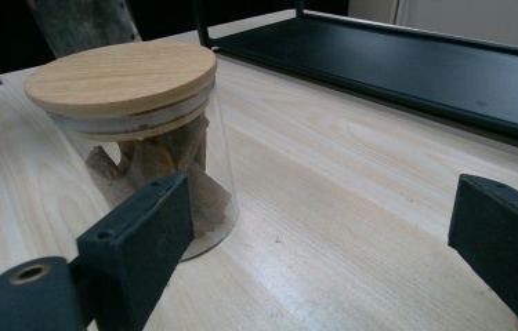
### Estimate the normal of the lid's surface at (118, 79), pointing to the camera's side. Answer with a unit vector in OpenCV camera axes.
(-0.08, -0.78, -0.62)

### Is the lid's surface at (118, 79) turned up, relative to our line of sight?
yes

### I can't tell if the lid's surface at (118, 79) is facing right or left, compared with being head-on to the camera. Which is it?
left

